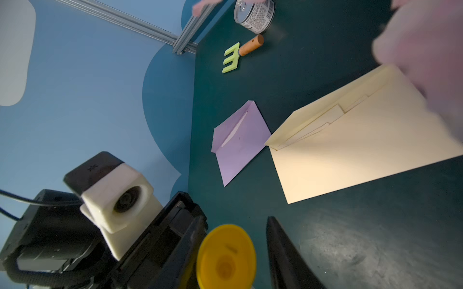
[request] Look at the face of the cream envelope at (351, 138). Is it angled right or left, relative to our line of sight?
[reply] left
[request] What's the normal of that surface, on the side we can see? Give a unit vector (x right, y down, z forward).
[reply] x=-0.80, y=-0.05, z=-0.60
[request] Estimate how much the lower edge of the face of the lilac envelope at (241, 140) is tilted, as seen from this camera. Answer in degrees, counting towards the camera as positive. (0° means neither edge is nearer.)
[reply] 5
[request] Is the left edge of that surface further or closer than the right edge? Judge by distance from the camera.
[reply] further
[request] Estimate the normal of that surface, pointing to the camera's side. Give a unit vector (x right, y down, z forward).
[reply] x=-0.80, y=-0.04, z=-0.60
